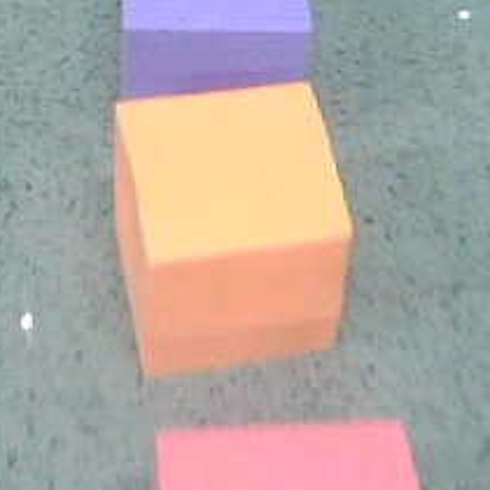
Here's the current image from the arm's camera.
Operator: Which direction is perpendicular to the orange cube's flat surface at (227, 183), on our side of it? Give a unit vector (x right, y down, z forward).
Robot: x=0.07, y=-0.58, z=-0.81
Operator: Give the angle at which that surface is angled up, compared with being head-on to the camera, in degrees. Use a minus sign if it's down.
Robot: 39
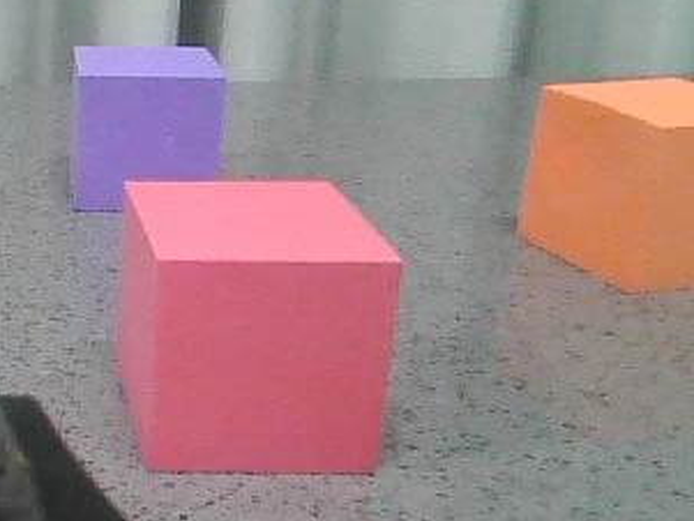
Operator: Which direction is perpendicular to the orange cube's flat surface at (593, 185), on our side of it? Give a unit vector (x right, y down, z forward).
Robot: x=-0.85, y=0.11, z=-0.51
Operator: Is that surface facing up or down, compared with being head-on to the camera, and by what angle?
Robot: Down by 7°.
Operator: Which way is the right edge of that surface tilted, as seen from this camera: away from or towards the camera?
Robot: Towards.
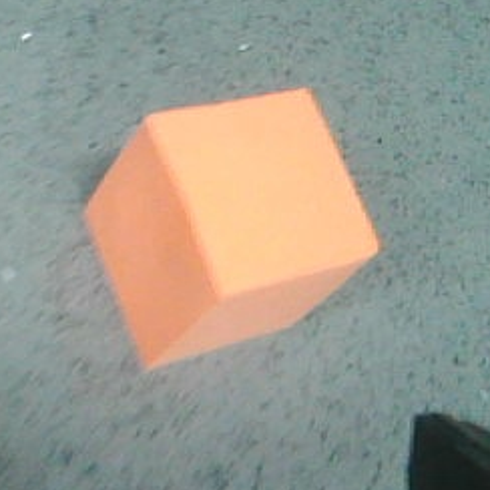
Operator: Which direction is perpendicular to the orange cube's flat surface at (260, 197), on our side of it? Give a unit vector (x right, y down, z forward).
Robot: x=0.45, y=-0.44, z=-0.78
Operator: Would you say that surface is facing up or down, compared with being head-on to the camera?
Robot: Up.
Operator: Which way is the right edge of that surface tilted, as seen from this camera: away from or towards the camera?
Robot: Away.
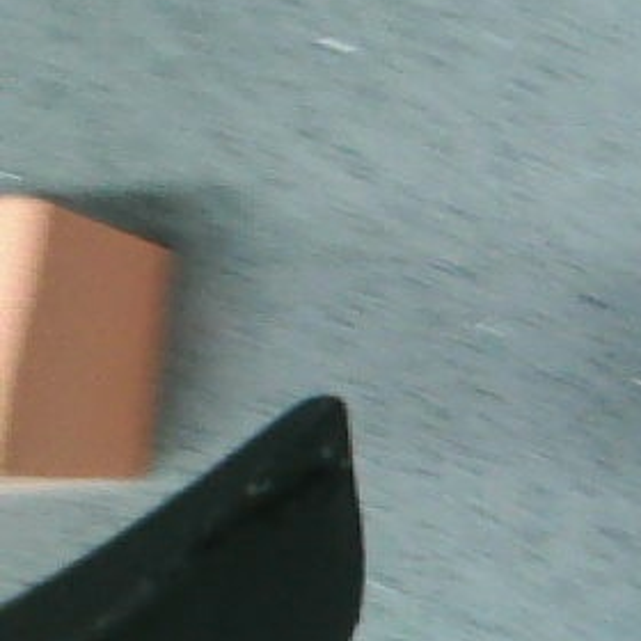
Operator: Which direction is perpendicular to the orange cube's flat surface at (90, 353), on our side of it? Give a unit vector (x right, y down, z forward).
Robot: x=0.95, y=0.01, z=-0.32
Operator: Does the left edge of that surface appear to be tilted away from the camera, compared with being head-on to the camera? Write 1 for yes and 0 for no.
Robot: 0
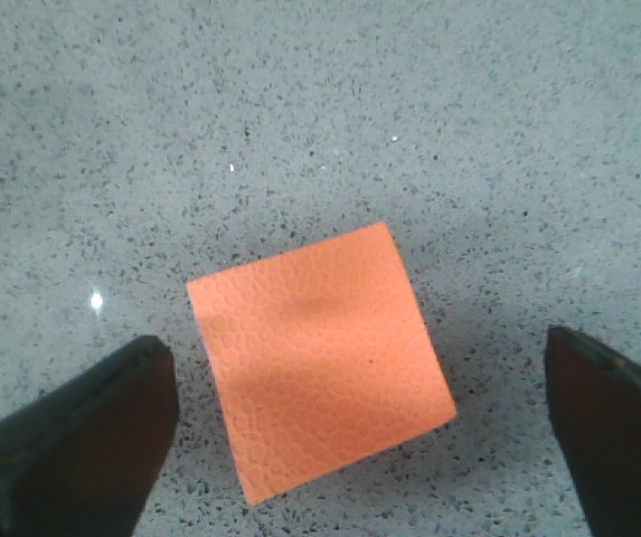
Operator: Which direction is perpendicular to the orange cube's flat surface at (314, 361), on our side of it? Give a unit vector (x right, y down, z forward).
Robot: x=0.05, y=-0.32, z=-0.95
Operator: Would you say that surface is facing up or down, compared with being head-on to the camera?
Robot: Up.
